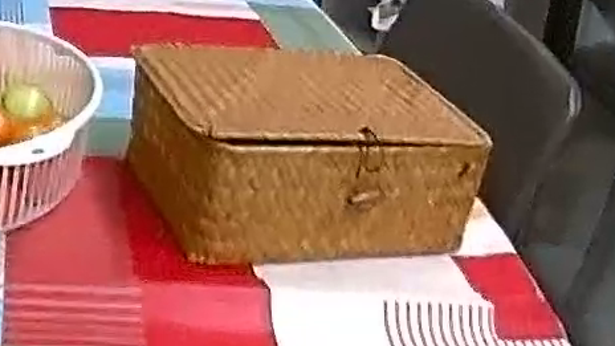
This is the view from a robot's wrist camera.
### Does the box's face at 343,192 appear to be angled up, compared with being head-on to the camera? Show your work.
Normal (right, down, forward): (0.45, 0.46, -0.77)
Result: no

